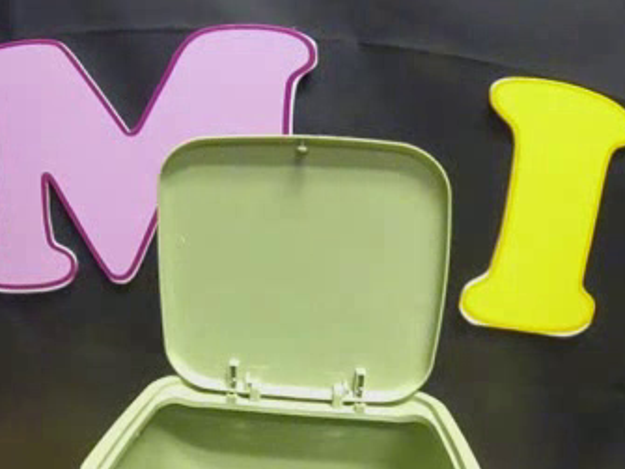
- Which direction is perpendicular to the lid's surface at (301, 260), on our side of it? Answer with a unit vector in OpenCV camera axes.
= x=-0.02, y=0.09, z=-1.00
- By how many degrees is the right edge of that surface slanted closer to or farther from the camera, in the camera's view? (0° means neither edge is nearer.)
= 2° closer to the camera
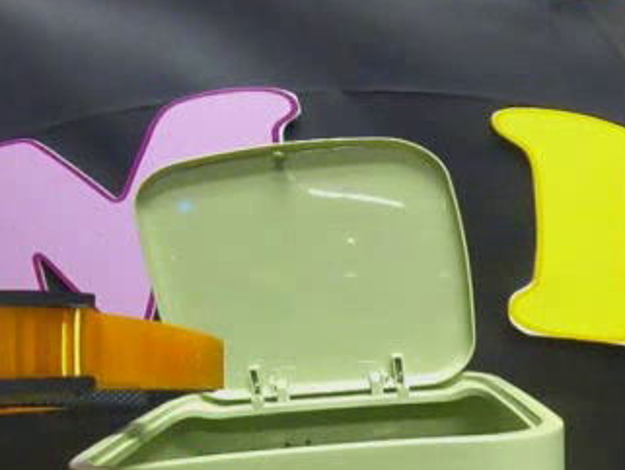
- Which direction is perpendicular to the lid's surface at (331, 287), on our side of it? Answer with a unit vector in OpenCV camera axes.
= x=-0.10, y=-0.11, z=-0.99
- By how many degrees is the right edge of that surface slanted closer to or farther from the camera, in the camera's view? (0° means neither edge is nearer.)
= 4° closer to the camera
